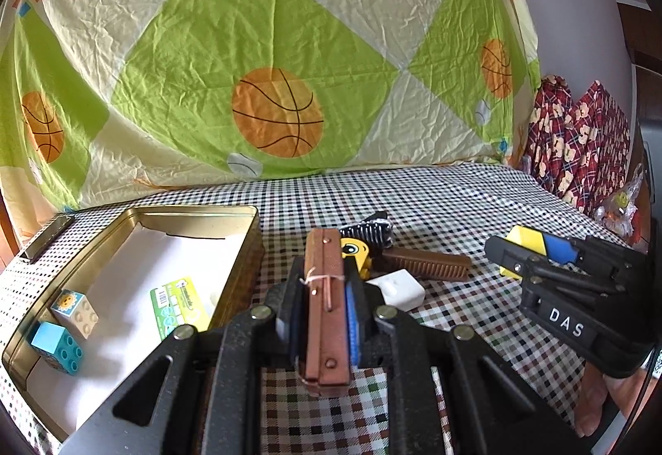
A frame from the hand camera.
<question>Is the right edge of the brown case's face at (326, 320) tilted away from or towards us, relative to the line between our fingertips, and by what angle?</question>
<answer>Away by 1°</answer>
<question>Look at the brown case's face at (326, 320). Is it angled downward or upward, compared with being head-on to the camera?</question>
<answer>Up</answer>
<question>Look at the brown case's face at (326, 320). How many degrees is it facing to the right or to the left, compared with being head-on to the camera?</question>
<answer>Right by 3°</answer>
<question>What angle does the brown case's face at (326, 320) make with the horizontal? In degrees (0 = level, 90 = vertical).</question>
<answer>12°</answer>
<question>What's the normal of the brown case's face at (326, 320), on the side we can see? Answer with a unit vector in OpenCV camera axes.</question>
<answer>x=0.05, y=-0.72, z=-0.69</answer>
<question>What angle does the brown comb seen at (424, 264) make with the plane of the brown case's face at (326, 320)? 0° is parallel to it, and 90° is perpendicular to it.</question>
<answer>4°</answer>
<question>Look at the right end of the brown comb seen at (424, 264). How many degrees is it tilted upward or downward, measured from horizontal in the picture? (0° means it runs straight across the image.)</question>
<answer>Down by 10°</answer>
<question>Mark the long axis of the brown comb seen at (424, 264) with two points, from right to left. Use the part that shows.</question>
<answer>(470, 271) and (378, 255)</answer>
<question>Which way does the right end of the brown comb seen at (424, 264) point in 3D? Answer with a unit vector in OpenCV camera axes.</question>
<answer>x=0.95, y=0.19, z=-0.24</answer>
